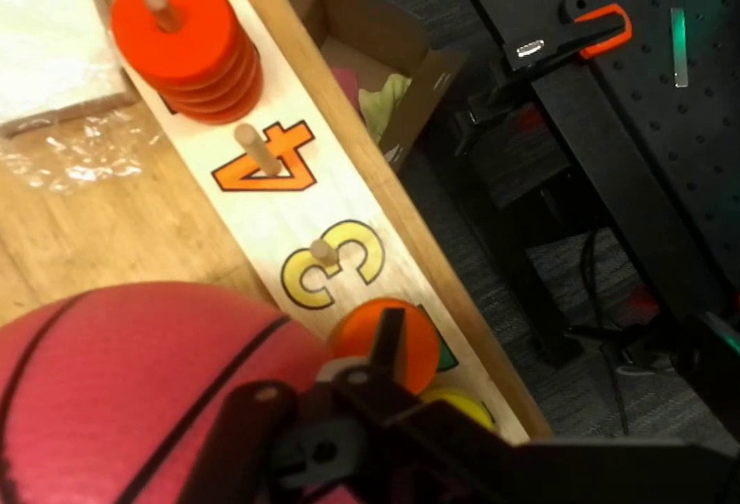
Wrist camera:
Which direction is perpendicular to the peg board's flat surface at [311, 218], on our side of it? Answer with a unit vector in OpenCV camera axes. x=-0.04, y=-0.07, z=-1.00
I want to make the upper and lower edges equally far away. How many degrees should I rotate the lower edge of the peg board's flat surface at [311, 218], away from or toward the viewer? Turn it 8 deg away from the viewer
